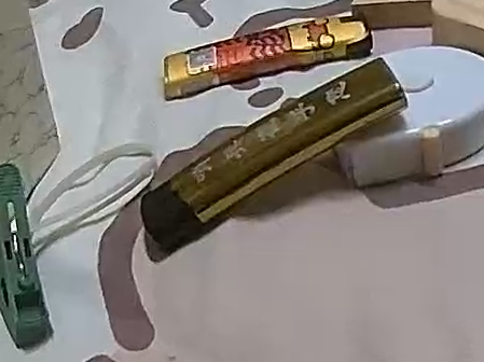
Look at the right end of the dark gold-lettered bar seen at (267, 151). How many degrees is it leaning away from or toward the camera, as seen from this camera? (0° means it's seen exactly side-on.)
Toward the camera by 4 degrees
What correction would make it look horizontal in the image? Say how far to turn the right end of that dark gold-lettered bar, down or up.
Turn it down by 32 degrees
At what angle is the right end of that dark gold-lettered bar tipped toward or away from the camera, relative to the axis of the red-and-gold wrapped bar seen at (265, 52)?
Toward the camera by 6 degrees
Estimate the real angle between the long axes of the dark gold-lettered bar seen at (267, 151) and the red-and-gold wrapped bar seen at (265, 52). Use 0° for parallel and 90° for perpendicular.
18 degrees
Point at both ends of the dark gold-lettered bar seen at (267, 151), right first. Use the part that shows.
(398, 76) and (143, 237)
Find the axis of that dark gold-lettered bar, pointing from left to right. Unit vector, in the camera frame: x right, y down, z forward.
x=0.85, y=-0.52, z=-0.11
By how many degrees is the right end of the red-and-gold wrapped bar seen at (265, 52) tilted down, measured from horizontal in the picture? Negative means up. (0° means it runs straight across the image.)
-14
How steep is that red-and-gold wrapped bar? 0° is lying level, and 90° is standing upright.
5 degrees
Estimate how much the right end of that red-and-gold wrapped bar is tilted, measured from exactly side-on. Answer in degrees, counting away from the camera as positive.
4
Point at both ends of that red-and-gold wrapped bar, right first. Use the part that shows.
(371, 30) and (162, 82)
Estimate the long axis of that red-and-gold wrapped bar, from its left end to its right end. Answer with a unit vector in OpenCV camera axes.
x=0.97, y=-0.25, z=0.00
